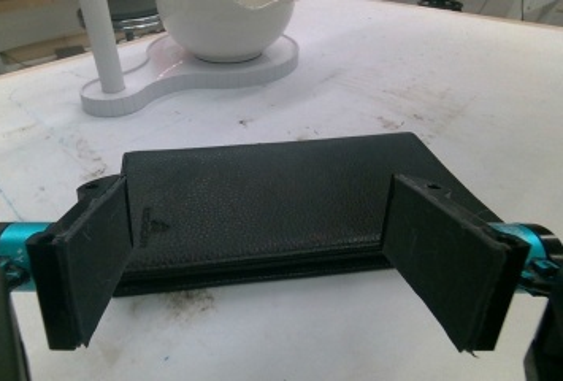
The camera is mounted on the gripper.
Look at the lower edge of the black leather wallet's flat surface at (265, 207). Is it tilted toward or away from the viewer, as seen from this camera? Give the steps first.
Normal (right, down, forward): (0.09, -0.76, -0.64)
Result: toward the viewer
